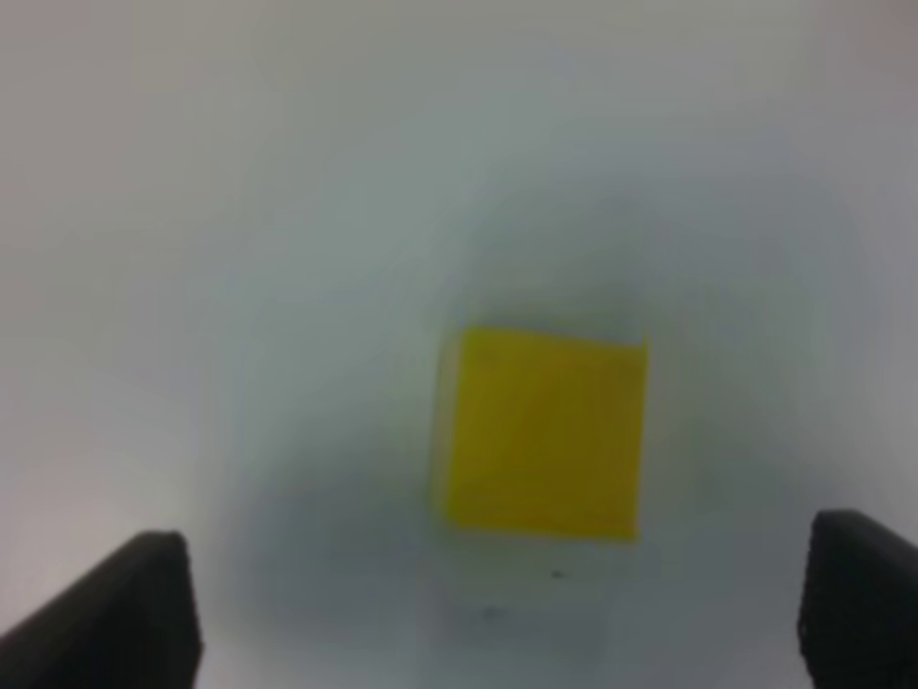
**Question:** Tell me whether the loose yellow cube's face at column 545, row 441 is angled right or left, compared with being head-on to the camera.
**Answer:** right

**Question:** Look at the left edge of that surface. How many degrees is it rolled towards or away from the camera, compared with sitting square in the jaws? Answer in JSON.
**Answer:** {"direction": "towards", "degrees": 7}

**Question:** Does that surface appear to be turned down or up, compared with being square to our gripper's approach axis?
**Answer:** up

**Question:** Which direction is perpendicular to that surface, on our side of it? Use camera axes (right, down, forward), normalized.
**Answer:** [0.12, -0.13, -0.98]

